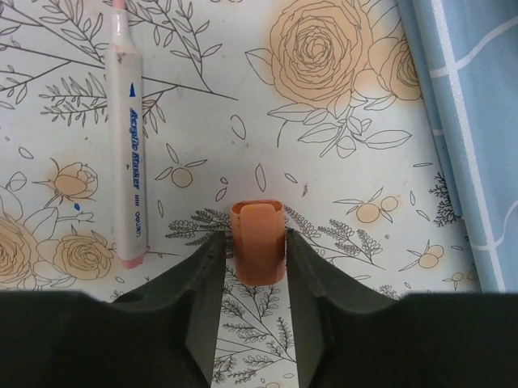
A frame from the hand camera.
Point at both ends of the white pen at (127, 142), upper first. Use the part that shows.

(121, 0) and (133, 267)

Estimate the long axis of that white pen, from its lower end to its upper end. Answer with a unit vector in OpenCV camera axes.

x=0.11, y=-0.93, z=-0.36

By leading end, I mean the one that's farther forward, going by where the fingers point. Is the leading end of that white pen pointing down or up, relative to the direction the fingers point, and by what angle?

Up by 62°

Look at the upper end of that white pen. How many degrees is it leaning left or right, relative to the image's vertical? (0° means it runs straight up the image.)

Left by 2°

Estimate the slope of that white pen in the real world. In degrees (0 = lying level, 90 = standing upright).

1°

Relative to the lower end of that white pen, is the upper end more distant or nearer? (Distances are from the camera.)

Nearer

